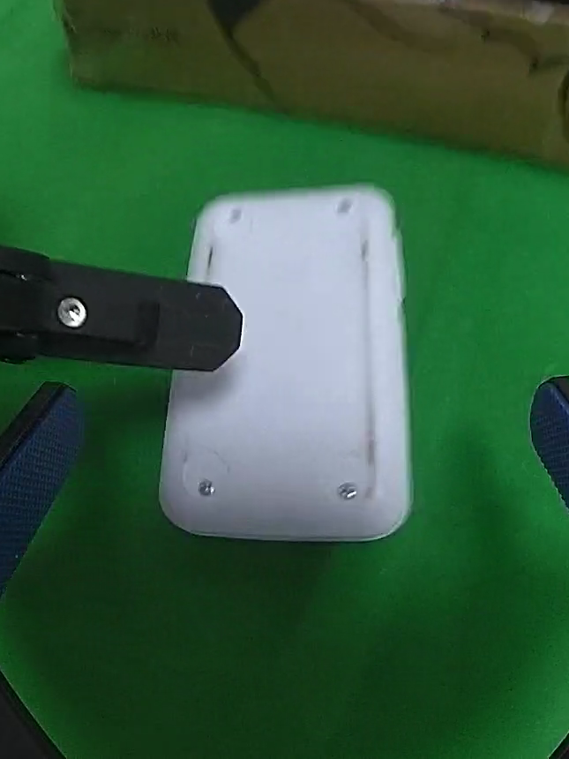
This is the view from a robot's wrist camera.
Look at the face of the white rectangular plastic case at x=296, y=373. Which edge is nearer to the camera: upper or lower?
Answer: Lower.
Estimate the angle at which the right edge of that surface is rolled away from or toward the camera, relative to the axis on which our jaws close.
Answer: 11 degrees toward.
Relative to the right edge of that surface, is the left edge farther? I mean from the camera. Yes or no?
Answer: Yes.
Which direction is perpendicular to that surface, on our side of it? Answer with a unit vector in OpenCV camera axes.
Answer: [-0.21, -0.29, -0.93]
